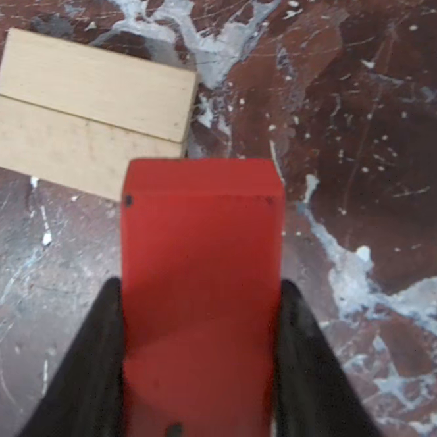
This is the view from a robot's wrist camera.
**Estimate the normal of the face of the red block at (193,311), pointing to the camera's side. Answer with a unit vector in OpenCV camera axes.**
(0.01, 0.47, -0.88)

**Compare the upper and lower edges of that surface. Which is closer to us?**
upper

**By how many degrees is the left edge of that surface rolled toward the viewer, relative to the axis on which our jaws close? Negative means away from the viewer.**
-3

